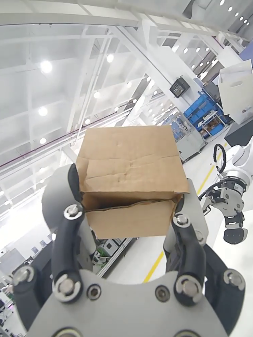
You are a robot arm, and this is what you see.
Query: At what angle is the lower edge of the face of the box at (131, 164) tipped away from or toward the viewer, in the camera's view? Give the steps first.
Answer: Normal (right, down, forward): x=-0.05, y=-0.66, z=-0.75
Result: Toward by 43°.
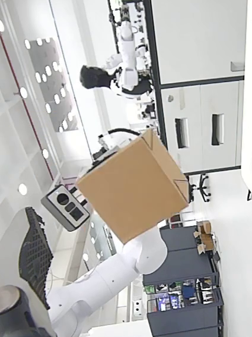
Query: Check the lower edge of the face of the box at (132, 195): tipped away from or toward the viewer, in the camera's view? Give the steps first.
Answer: Normal (right, down, forward): x=-0.20, y=0.28, z=-0.94
Result: Away.
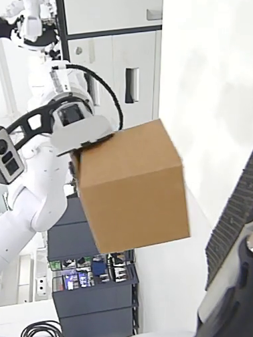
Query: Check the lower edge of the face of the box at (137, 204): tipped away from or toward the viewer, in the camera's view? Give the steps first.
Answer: Normal (right, down, forward): x=0.14, y=0.56, z=-0.82
Result: Away.
